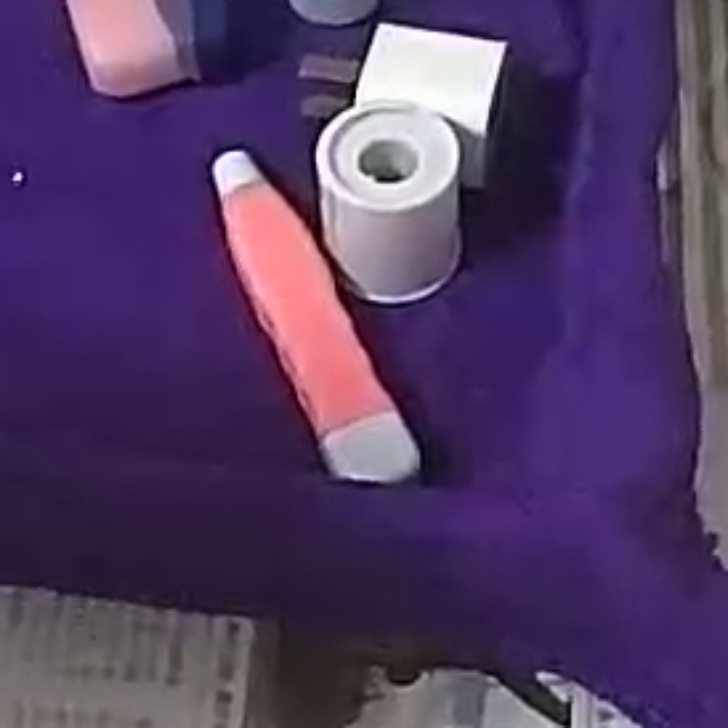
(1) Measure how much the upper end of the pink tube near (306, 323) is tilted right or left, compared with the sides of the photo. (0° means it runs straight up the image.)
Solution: 26° left
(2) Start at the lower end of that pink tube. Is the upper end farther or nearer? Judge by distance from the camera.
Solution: farther
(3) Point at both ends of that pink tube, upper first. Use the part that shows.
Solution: (226, 154) and (388, 491)
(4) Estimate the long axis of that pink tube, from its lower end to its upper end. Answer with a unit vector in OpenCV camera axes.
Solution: (-0.38, -0.77, 0.52)
